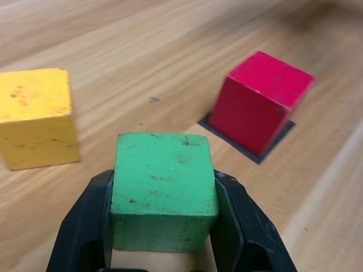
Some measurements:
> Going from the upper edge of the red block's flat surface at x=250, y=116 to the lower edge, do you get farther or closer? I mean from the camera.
farther
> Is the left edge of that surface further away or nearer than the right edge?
further away
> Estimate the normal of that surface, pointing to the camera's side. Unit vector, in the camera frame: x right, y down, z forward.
(-0.59, 0.45, -0.67)
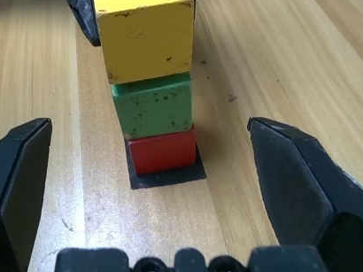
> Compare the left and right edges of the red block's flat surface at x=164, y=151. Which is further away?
the right edge
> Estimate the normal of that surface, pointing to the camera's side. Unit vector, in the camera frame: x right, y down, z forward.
(0.26, 0.76, -0.59)
